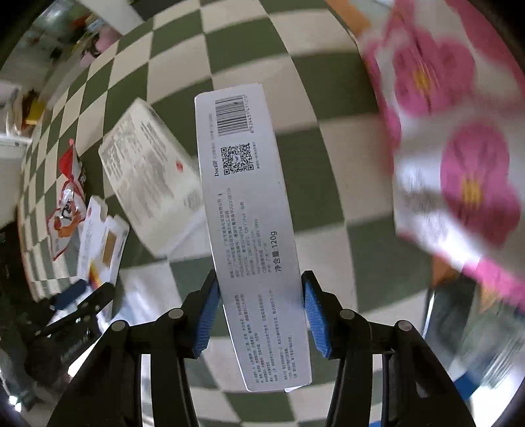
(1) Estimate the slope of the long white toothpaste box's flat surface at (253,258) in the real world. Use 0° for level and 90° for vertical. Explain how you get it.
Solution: Normal (right, down, forward): [0.05, -0.10, -0.99]
Up: [-0.13, 0.01, -0.99]
Result: 12 degrees
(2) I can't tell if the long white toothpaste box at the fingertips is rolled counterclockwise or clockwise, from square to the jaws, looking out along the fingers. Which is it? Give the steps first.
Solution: Ends: upper (224,87); lower (282,391)
Axis, lower to upper (right, down, forward): [-0.19, -0.98, 0.08]
Fingers: [-0.01, -0.21, 0.98]
Result: counterclockwise
